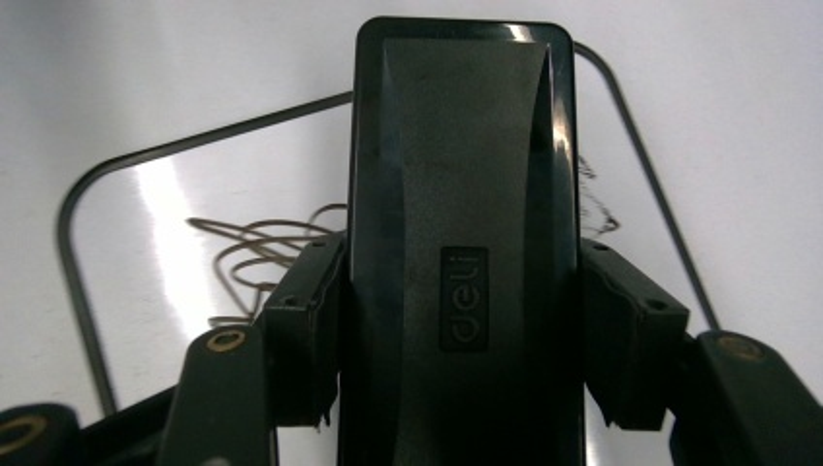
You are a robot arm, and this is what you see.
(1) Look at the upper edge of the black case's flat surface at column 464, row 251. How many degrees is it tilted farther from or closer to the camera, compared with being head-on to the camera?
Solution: Farther by 4 degrees.
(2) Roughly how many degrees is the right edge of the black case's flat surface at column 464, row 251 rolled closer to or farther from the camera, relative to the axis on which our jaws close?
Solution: Closer by 1 degree.
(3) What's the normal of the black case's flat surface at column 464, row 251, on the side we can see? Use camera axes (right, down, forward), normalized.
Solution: [-0.01, -0.11, -0.99]
